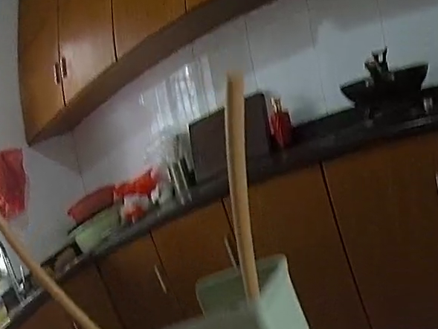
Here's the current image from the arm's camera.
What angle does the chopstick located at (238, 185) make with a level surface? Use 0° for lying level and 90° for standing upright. 63 degrees
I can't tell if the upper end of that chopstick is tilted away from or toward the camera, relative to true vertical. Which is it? toward
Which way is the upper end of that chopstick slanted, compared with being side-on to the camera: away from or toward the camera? toward
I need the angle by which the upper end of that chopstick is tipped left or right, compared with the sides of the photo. 5 degrees left
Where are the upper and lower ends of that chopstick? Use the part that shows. (235, 71) and (253, 299)
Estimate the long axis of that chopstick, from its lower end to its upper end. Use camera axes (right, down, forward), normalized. [-0.14, -0.89, -0.44]
